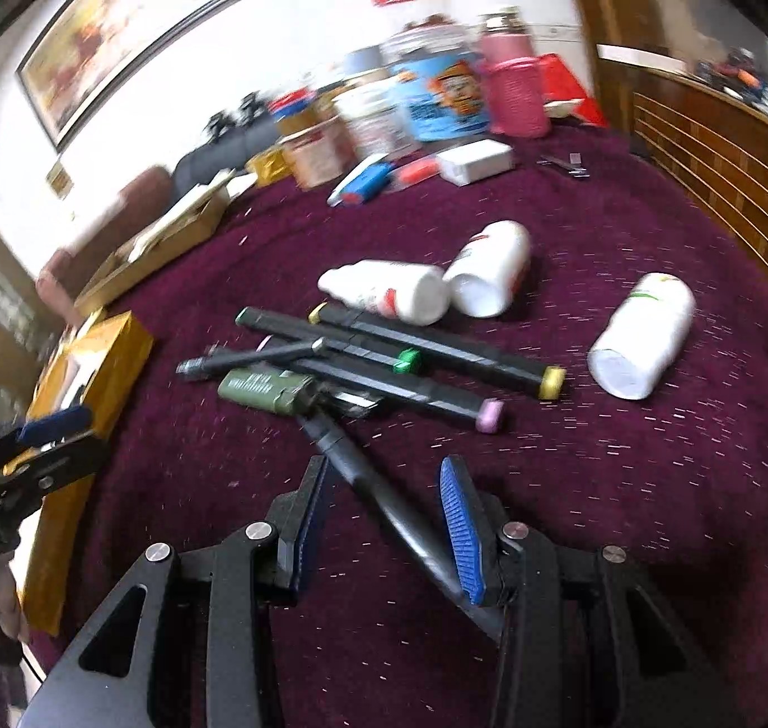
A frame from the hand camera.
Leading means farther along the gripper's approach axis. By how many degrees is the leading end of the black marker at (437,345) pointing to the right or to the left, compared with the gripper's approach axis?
left by 54°

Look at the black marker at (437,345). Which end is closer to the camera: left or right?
right

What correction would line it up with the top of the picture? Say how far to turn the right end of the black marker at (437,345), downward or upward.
turn it up by 18°

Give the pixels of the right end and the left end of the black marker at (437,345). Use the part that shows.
(561,388) and (311,307)

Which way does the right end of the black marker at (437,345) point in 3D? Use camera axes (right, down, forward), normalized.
x=0.80, y=0.30, z=-0.51

